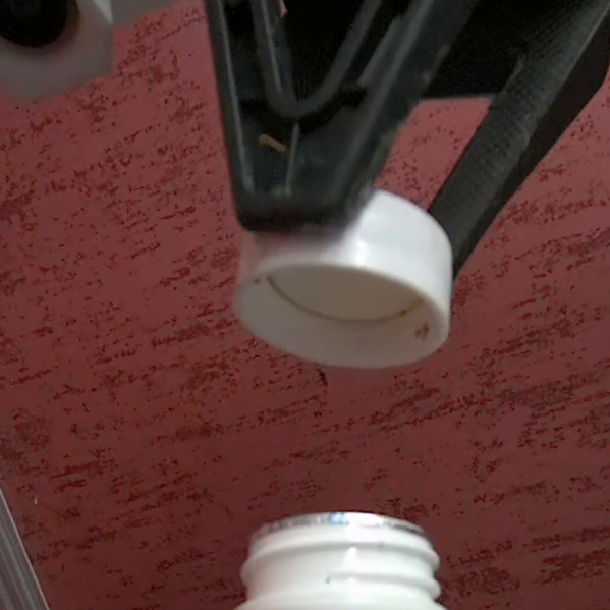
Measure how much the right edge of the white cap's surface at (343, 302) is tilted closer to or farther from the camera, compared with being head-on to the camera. 6 degrees closer to the camera.
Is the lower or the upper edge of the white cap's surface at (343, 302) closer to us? The upper edge.
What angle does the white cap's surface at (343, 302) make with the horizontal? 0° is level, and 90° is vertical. 36 degrees.
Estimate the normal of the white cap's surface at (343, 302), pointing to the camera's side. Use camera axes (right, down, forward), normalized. x=-0.07, y=0.86, z=-0.51
